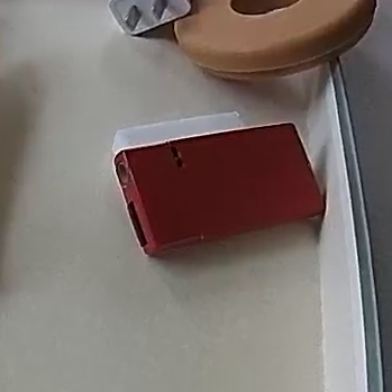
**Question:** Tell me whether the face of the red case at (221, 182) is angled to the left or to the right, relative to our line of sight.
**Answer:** right

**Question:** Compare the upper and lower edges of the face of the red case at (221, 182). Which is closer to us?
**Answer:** lower

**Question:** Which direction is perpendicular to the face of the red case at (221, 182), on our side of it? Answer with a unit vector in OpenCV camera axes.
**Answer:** (0.43, -0.32, -0.85)

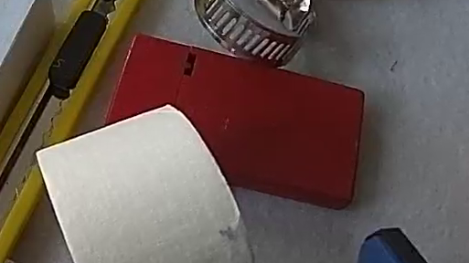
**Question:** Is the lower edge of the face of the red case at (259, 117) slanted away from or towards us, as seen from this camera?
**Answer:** towards

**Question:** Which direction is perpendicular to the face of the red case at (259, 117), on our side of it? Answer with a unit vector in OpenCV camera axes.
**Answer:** (0.17, -0.34, -0.93)

